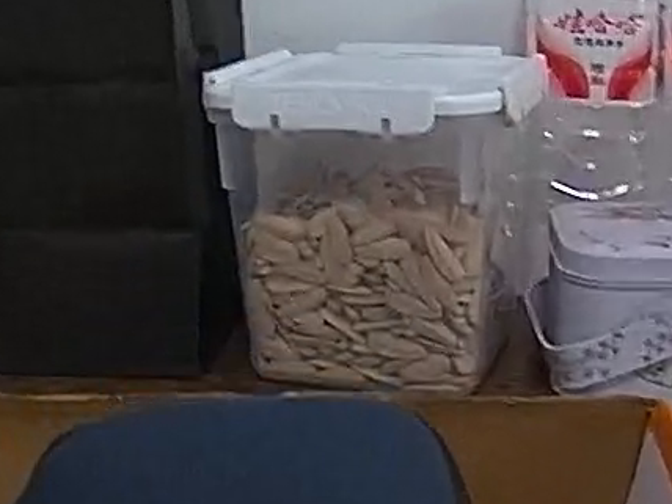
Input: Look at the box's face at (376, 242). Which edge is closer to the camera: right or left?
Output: the right edge
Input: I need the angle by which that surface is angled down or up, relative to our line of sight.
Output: 18° down
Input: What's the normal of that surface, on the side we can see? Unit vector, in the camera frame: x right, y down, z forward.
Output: (-0.27, 0.31, -0.91)
